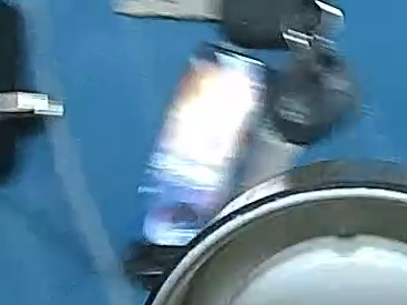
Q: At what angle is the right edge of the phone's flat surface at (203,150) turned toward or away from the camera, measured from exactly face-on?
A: toward the camera by 11 degrees
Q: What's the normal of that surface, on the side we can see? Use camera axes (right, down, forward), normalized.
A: [-0.20, -0.09, -0.98]
